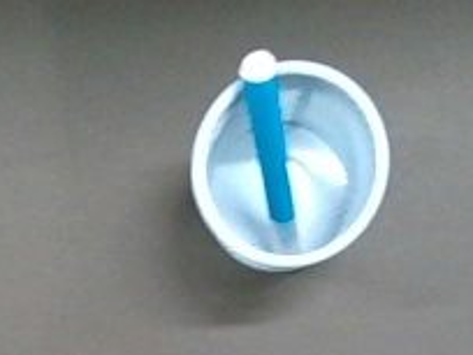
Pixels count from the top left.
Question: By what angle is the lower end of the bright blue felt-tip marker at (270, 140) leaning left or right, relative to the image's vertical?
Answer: 9° right

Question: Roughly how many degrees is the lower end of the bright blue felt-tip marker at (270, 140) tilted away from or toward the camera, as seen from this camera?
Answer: 47° away

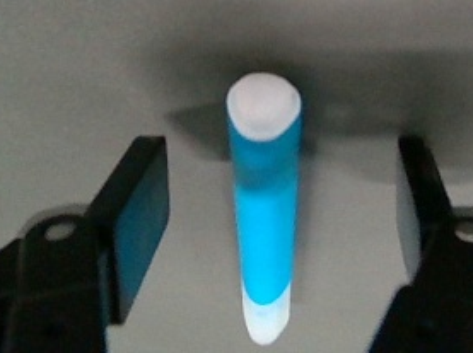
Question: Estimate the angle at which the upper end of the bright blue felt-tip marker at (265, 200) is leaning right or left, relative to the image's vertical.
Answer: 0°

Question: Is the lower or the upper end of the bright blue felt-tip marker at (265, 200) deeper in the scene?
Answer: Lower

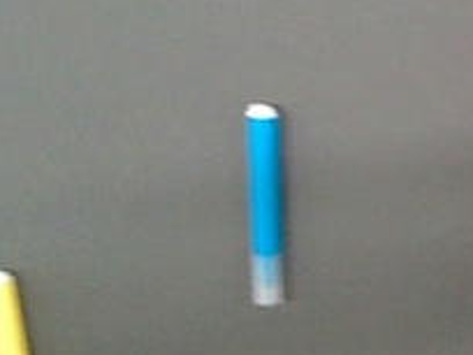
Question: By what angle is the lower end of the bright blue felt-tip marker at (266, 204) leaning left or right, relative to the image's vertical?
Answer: 1° right

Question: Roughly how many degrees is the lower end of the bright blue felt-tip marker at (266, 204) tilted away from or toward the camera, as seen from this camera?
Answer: 24° away

